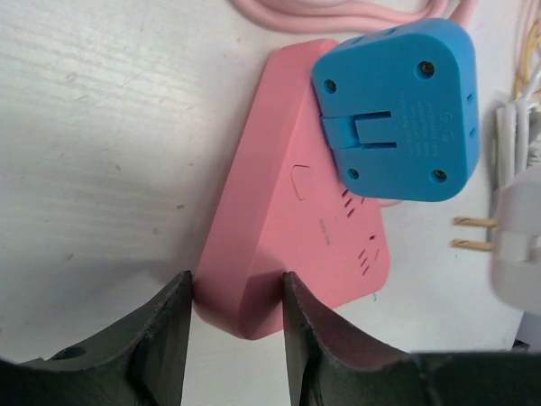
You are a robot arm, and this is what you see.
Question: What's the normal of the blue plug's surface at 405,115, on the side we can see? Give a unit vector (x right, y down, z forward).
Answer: x=-0.59, y=0.59, z=-0.55

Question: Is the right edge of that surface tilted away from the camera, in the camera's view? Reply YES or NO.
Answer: NO

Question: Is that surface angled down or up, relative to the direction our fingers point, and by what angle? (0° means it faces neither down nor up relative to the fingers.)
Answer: down by 4°

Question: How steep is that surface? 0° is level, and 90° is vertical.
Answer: 79°

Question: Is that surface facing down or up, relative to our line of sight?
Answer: down

